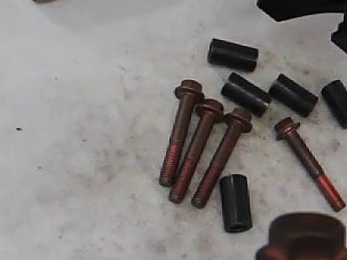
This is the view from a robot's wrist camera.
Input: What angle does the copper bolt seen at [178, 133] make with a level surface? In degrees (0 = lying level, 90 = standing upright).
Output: 5°
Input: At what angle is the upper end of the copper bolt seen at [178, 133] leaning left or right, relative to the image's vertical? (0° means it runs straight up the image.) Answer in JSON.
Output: {"direction": "right", "degrees": 15}
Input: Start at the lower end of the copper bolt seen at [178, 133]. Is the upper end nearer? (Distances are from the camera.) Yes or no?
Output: No
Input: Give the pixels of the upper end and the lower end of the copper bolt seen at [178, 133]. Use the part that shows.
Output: [193, 80] and [164, 186]
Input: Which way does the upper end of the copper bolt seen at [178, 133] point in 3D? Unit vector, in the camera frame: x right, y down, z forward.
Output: (0.24, -0.87, 0.43)
